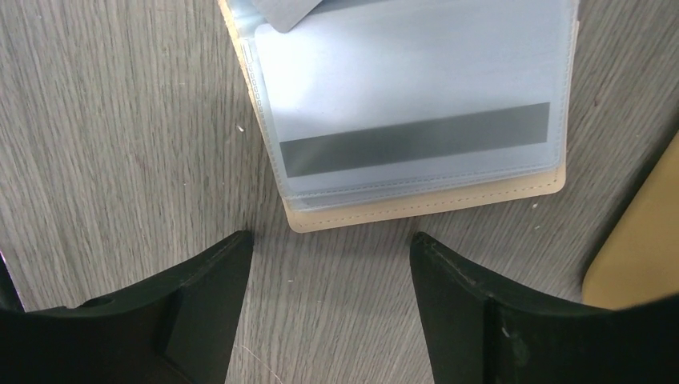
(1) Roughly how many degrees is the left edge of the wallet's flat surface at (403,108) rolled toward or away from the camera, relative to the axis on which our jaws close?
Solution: 3° away from the camera
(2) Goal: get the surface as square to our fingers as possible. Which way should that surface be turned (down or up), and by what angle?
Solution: Turn it 21° down
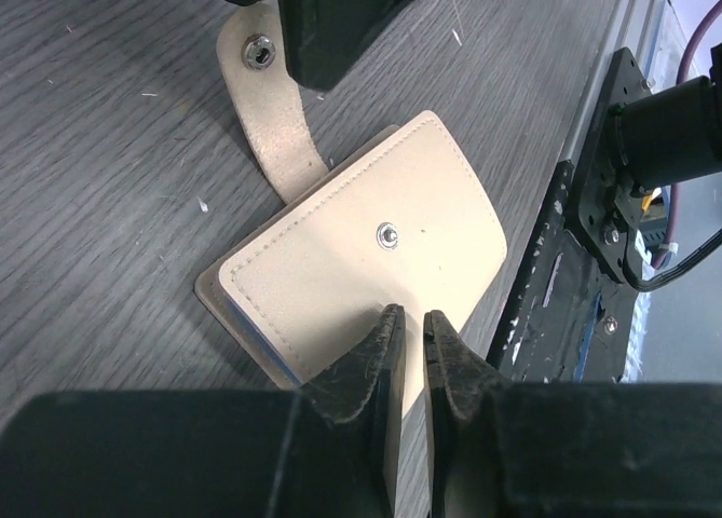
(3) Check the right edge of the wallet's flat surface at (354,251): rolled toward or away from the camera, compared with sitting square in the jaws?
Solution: Away from the camera
